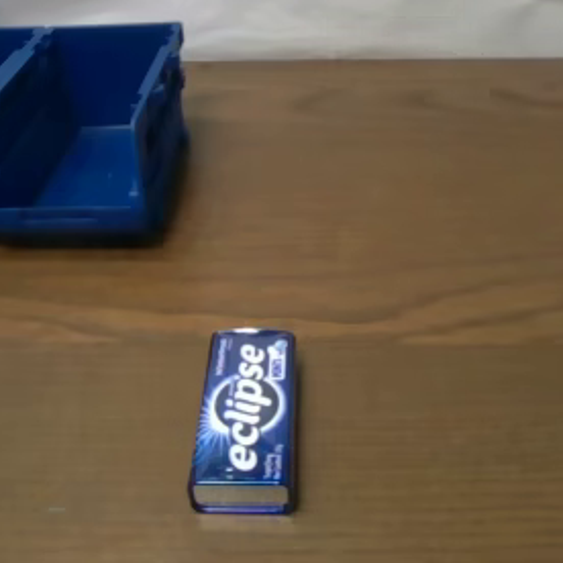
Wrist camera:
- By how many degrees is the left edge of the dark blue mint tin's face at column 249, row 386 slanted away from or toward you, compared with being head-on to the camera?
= 4° away
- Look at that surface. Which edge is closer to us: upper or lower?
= Lower
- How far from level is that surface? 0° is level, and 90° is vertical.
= 2°
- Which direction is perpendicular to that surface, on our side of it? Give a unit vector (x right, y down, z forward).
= (-0.02, -0.72, -0.69)
